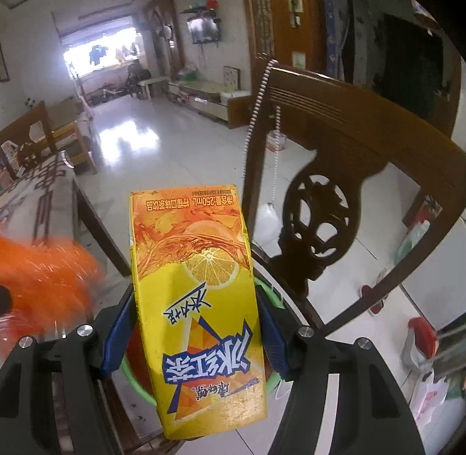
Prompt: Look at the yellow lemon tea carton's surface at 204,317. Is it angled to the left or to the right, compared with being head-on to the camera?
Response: Right.

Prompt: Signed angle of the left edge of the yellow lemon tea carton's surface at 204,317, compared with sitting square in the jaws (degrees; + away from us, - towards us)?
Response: -6

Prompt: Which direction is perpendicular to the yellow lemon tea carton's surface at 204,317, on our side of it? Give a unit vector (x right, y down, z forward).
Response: [0.28, -0.32, -0.91]

